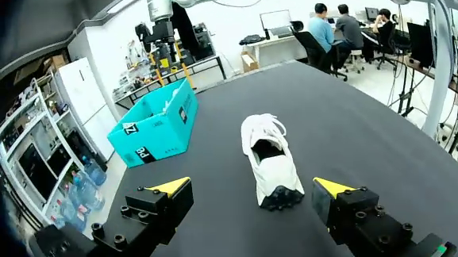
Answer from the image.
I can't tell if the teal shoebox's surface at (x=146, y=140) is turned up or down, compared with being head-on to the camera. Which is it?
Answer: Down.
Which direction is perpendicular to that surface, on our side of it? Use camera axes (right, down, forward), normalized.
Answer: [0.09, 0.53, -0.85]
